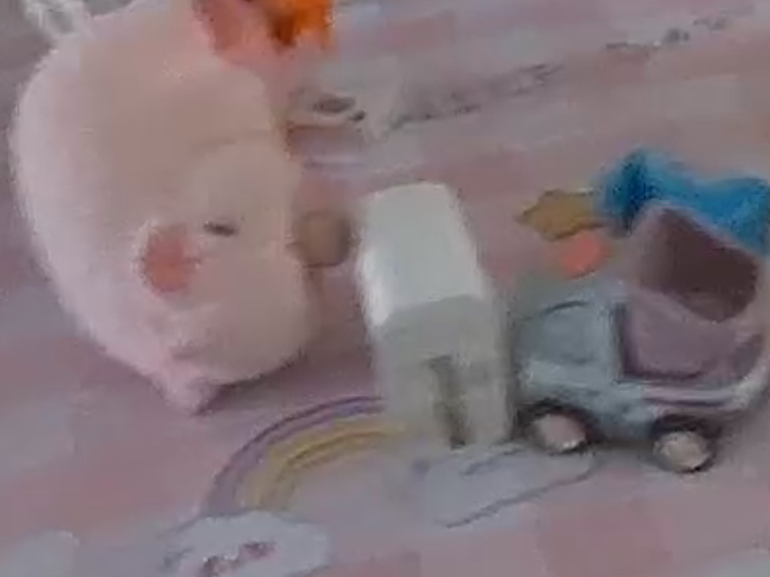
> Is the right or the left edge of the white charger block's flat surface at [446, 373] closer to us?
the left edge
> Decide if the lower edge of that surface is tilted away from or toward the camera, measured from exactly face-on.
away from the camera
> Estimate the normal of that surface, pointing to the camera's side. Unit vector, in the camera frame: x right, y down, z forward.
[0.17, 0.49, -0.86]
